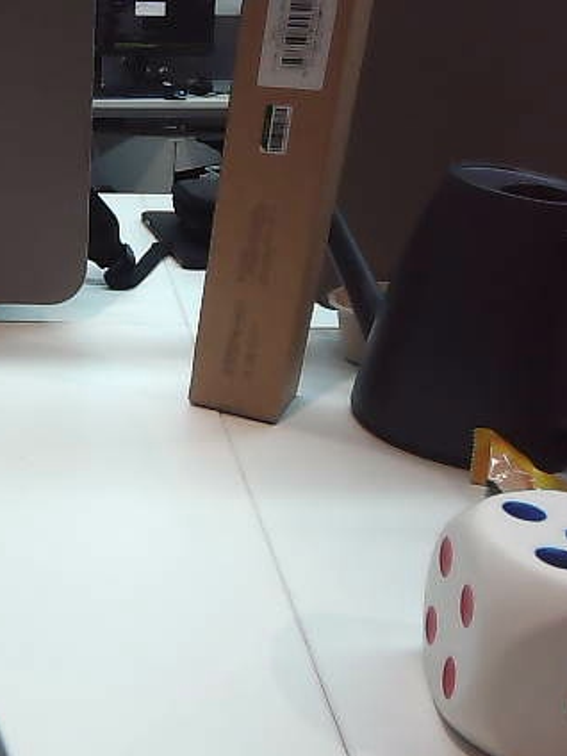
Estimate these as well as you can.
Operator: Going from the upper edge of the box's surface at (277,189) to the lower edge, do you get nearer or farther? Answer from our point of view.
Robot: farther
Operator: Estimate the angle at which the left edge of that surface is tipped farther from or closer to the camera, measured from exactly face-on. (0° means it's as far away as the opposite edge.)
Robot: farther by 15 deg
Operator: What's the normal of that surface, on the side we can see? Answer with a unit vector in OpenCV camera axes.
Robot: [-0.25, 0.41, -0.88]
